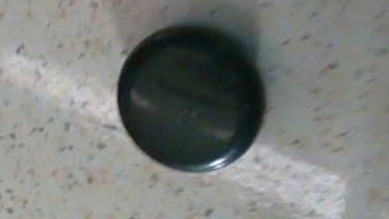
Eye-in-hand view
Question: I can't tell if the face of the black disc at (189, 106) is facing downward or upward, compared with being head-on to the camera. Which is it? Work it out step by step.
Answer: Normal (right, down, forward): [-0.22, 0.26, -0.94]
Result: Down.

